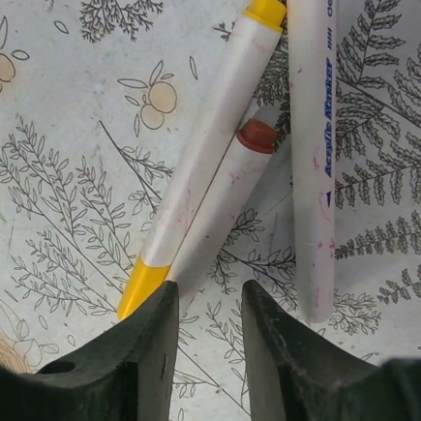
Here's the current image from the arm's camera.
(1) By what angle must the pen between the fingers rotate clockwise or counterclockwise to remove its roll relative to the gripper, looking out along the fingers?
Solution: turn it CCW by 25 deg
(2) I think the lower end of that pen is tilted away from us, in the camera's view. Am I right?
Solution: yes
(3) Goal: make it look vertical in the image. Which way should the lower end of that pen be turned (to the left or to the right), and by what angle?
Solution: turn it right by 27 deg
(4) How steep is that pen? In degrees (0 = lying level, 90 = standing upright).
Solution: 2 deg
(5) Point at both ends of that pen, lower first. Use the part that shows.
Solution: [170, 307] and [270, 111]
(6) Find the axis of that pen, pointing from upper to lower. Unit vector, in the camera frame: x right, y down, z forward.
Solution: [-0.40, 0.80, 0.44]
